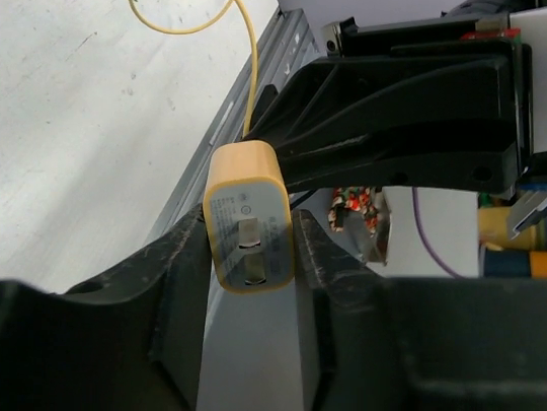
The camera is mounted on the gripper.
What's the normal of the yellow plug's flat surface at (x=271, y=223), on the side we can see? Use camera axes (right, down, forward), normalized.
[0.03, 0.36, -0.93]
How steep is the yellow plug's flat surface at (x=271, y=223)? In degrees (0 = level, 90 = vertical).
62 deg.
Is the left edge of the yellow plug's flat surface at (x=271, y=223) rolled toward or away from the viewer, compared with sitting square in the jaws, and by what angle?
Toward by 2 deg.
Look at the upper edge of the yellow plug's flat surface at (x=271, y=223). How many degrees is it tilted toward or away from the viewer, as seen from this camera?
Toward by 23 deg.
